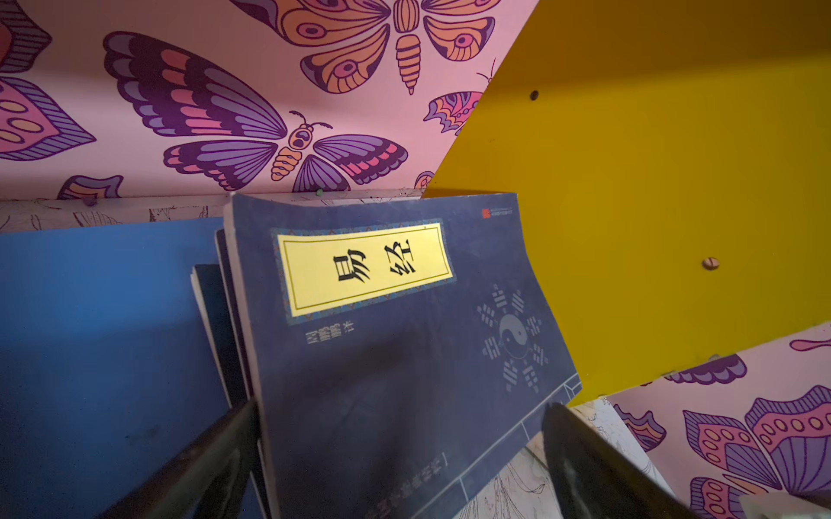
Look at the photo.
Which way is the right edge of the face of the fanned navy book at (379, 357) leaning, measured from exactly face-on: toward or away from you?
away
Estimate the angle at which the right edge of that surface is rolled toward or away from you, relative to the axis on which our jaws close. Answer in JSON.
{"direction": "away", "degrees": 30}
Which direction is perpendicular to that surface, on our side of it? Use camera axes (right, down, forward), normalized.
[0.55, -0.33, -0.77]
